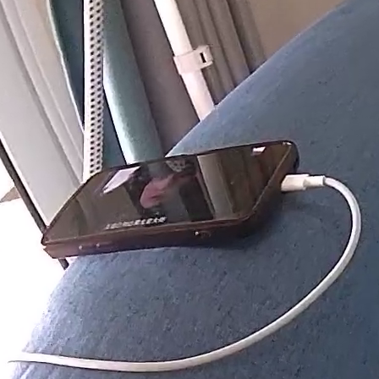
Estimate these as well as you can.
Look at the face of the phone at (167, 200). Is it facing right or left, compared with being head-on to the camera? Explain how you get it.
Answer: Normal (right, down, forward): (-0.39, -0.80, -0.46)
Result: left
